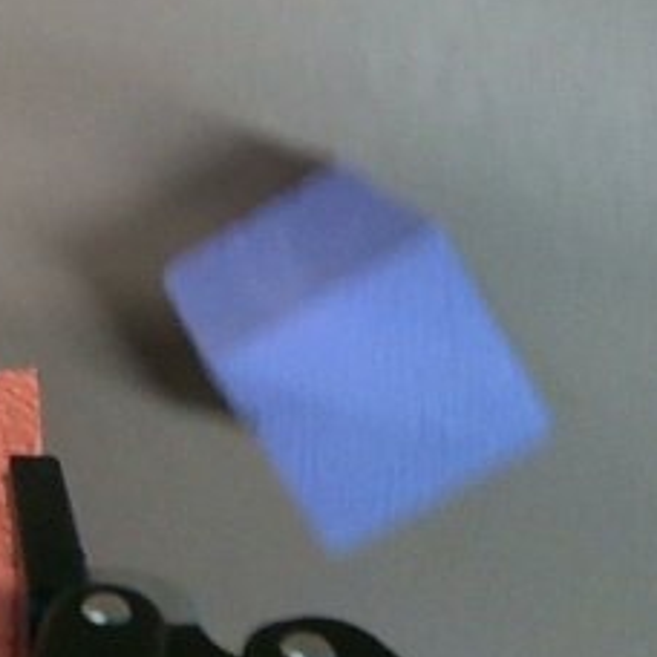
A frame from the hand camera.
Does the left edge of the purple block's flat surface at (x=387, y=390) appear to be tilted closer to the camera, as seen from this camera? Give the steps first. Normal (right, down, forward): x=0.31, y=0.38, z=-0.87
Result: Yes
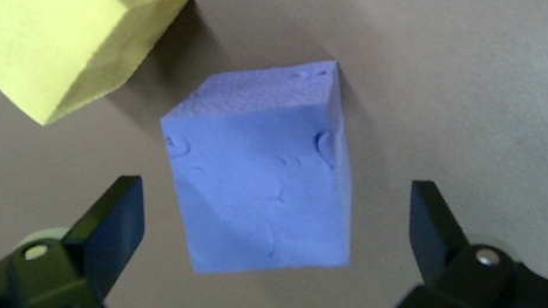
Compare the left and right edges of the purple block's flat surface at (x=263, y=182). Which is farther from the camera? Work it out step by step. Normal (right, down, forward): x=-0.18, y=0.40, z=-0.90
Result: Left
